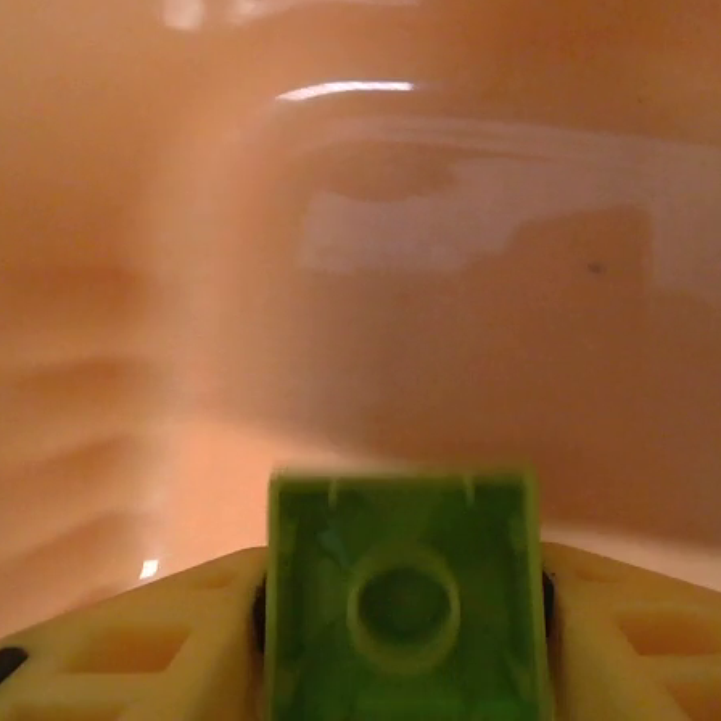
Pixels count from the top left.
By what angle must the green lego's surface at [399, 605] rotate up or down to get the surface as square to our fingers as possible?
Turn it 35 degrees down.
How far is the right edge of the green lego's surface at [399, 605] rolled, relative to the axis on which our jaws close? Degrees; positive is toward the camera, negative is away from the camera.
1
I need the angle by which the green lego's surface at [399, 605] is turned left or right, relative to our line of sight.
1 degree left.
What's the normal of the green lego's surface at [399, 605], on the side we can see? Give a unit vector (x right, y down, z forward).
[-0.08, -0.13, -0.99]
